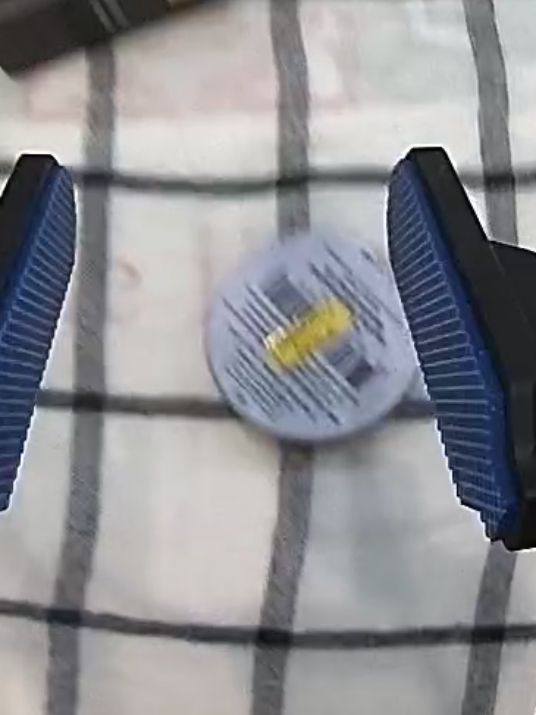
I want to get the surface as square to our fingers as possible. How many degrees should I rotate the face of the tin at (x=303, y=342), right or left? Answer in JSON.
{"turn": "right", "degrees": 10}
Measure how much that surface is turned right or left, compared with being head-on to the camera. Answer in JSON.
{"direction": "left", "degrees": 3}
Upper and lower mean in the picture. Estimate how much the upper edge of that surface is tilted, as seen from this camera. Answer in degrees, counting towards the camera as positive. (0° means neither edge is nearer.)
-3
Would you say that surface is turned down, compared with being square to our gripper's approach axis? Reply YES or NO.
NO
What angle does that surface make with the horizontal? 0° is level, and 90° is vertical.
1 degree
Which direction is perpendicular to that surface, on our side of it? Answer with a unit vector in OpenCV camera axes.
[-0.09, -0.03, -1.00]
